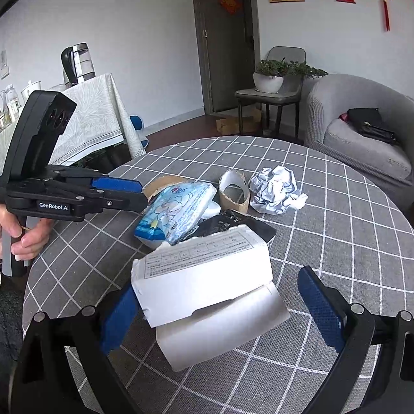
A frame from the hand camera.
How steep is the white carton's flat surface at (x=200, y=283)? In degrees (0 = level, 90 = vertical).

52°

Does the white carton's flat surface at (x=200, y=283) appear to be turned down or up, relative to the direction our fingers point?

Up

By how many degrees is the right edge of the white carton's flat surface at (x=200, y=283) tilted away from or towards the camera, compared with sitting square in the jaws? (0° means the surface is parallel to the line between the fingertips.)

12° away from the camera

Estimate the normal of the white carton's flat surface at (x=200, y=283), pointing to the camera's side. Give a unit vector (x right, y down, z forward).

(0.13, 0.02, -0.99)

